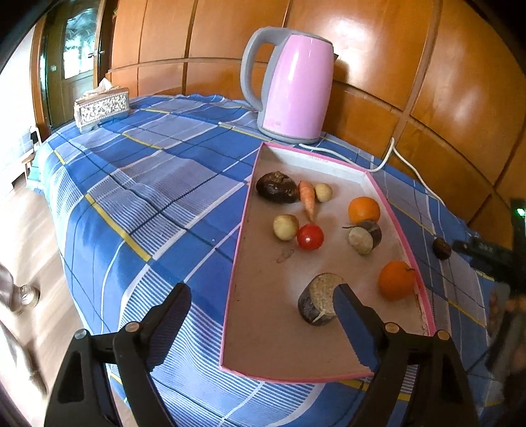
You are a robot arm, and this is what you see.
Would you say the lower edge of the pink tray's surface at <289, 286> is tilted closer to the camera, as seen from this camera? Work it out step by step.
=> Normal (right, down, forward): (0.17, -0.72, -0.67)
Result: Yes
